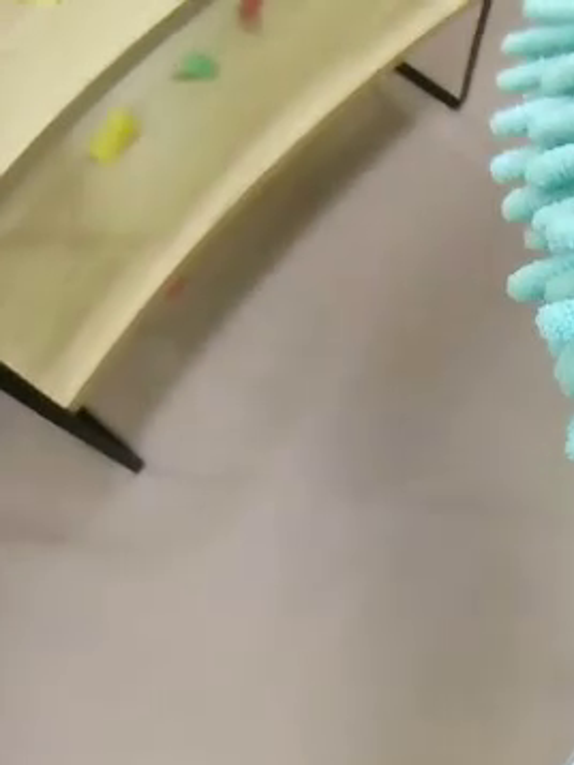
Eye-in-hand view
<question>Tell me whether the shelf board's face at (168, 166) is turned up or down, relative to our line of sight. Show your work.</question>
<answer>Normal (right, down, forward): x=-0.11, y=-0.28, z=-0.95
Result: up</answer>
